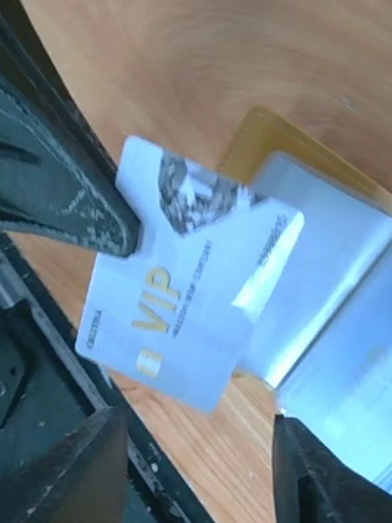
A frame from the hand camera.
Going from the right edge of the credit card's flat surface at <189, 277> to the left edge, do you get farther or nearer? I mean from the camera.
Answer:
farther
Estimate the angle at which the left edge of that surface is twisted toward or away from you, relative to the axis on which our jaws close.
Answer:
14 deg away
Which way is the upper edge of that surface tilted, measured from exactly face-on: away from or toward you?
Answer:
toward
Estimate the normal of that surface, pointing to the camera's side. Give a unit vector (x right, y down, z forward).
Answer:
[-0.29, 0.46, -0.84]
